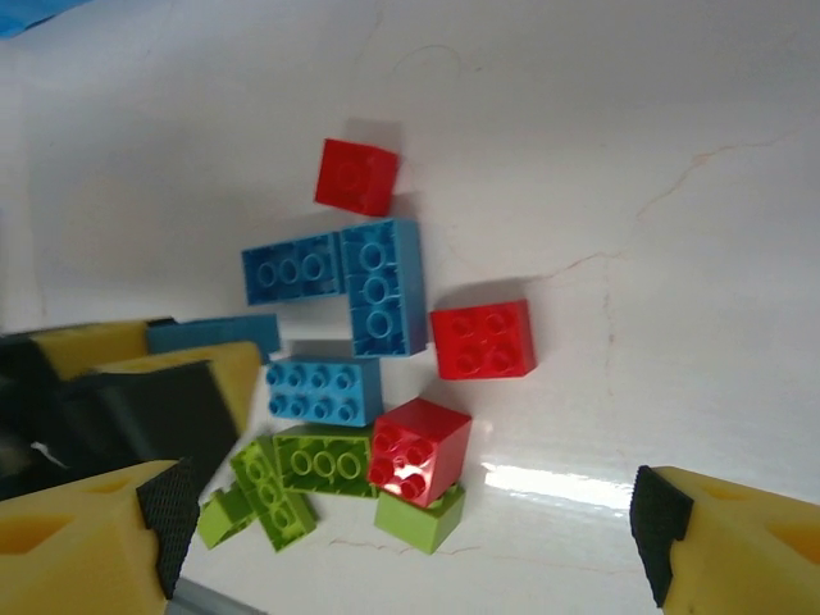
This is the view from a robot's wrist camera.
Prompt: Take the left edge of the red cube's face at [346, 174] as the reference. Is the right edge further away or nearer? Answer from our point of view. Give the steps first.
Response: Normal (right, down, forward): (-0.44, 0.22, -0.87)
Result: Nearer.

